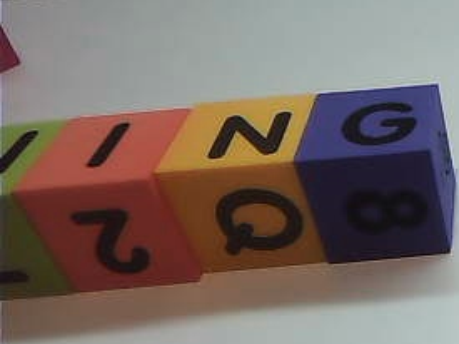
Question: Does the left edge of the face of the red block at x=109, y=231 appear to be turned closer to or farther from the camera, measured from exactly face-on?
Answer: Farther

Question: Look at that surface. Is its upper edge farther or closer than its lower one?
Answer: Closer

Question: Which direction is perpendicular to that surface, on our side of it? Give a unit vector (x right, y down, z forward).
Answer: (-0.21, 0.56, -0.80)

